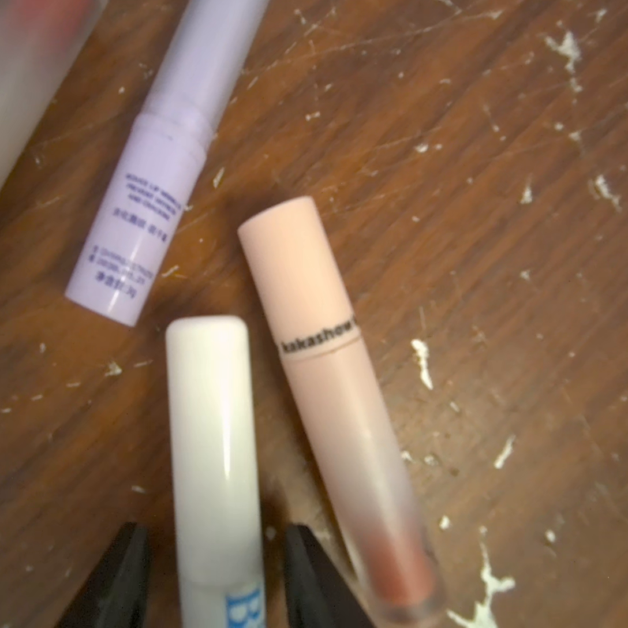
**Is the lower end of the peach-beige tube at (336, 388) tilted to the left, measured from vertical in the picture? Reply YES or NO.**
NO

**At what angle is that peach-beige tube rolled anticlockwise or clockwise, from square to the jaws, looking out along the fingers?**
21° anticlockwise

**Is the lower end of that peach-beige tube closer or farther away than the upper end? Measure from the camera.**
Farther away

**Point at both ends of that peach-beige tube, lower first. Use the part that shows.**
(411, 623) and (277, 205)

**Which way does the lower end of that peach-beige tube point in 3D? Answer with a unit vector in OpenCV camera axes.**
(0.31, 0.94, 0.12)

